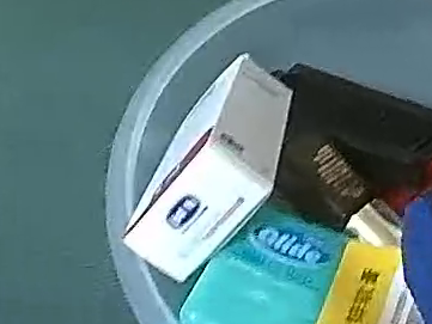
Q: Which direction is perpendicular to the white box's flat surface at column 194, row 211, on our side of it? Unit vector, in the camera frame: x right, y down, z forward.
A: x=-0.18, y=0.43, z=-0.88
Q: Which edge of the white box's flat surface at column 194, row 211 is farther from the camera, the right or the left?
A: the left edge
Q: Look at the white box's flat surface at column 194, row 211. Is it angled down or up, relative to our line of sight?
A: down
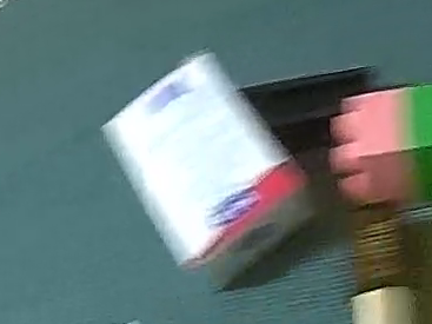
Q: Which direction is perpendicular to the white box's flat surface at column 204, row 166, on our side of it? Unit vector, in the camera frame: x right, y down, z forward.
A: x=-0.37, y=-0.44, z=-0.82
